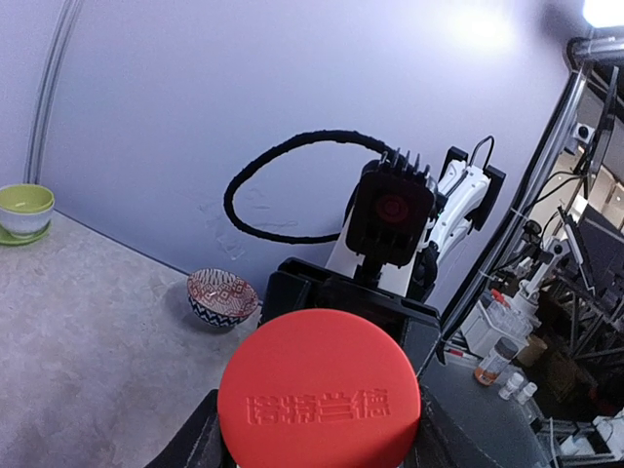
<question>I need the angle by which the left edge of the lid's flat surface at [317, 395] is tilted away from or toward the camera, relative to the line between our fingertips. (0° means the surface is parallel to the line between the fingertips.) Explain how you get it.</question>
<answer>Normal (right, down, forward): (0.01, -0.39, -0.92)
Line between the fingertips: (1.00, -0.02, -0.01)
Result: 2° toward the camera.</answer>
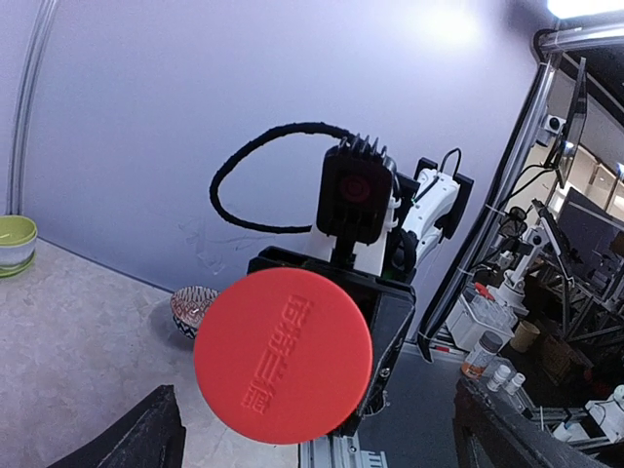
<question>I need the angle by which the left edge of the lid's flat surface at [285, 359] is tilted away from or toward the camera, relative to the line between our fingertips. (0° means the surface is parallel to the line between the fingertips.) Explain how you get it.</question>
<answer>Normal (right, down, forward): (-0.10, -0.39, -0.91)
Line between the fingertips: (1.00, -0.02, -0.01)
Result: 5° away from the camera.</answer>
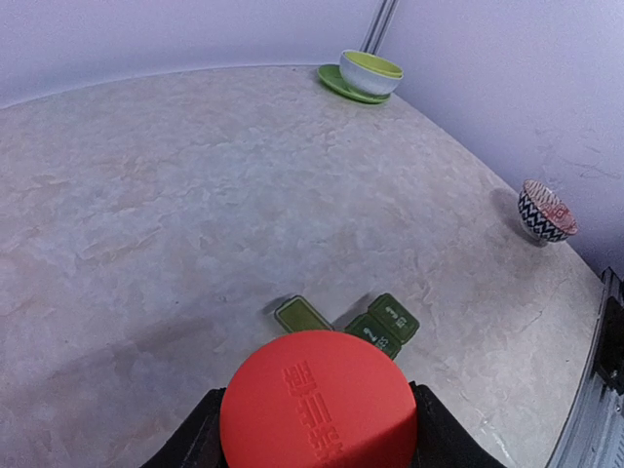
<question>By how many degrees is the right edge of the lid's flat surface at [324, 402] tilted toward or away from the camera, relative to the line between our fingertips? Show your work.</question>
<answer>Normal (right, down, forward): (0.00, -0.63, -0.78)
Line between the fingertips: (1.00, -0.02, -0.01)
Result: 1° away from the camera.</answer>
